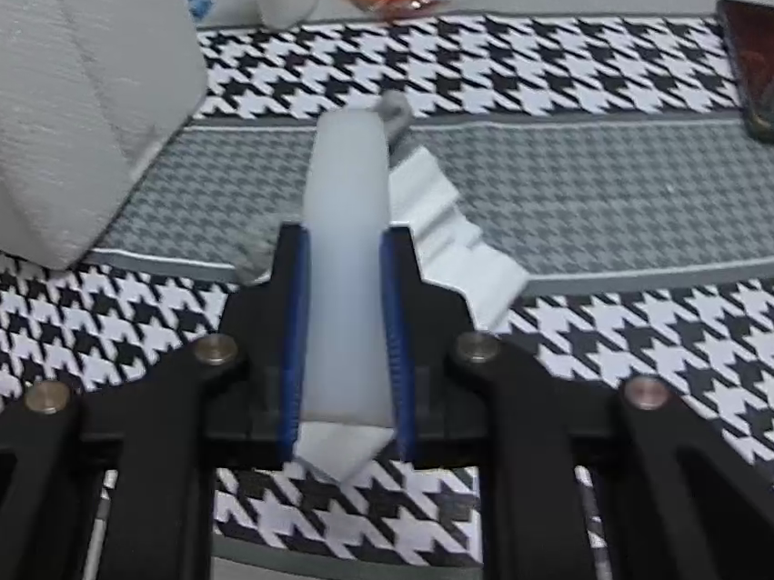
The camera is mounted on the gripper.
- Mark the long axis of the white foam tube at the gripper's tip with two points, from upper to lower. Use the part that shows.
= (347, 109) and (347, 427)
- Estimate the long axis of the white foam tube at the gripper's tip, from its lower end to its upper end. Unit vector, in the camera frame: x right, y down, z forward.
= x=-0.05, y=-0.77, z=0.63
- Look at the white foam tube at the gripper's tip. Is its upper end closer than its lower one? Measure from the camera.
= no
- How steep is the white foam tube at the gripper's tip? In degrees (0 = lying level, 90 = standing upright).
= 5 degrees
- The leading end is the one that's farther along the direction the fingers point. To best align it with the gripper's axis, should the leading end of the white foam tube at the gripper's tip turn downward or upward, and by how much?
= turn it 16 degrees down
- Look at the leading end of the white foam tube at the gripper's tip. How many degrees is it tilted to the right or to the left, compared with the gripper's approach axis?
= 0 degrees
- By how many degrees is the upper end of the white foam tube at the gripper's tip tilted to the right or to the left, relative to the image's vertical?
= 0 degrees
